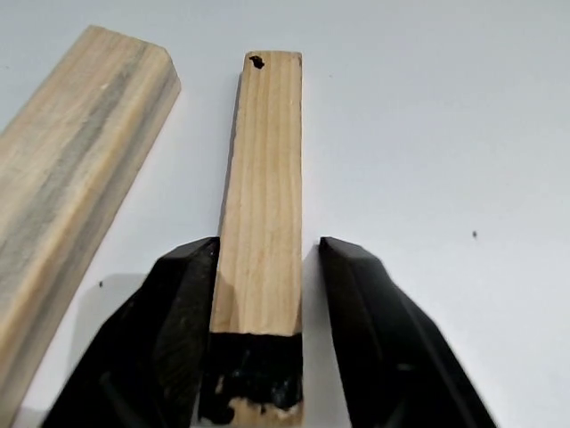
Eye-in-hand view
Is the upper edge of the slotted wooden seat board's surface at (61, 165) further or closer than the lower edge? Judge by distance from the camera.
further
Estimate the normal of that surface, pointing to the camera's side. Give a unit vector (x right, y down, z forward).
[0.08, -0.45, -0.89]
